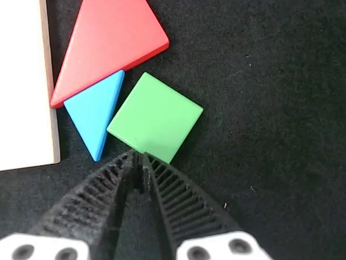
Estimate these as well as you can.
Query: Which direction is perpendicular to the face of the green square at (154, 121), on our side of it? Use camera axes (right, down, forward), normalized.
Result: (0.04, -0.07, -1.00)
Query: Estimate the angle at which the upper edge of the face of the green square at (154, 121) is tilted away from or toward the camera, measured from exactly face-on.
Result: 6° away
